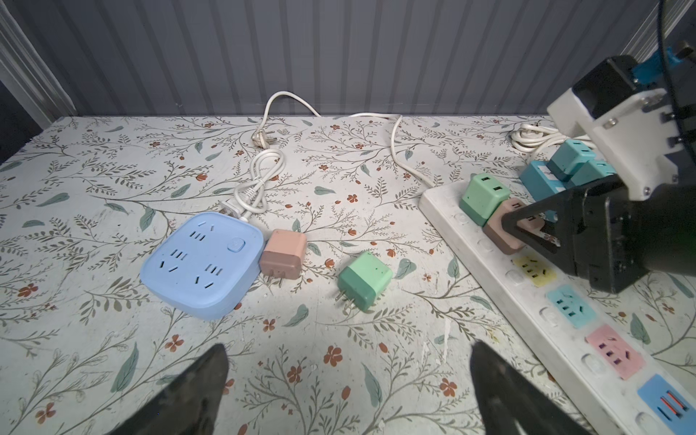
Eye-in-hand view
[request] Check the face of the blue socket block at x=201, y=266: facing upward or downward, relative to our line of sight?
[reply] Upward
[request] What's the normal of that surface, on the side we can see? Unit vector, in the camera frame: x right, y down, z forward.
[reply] [0.08, -0.68, -0.73]
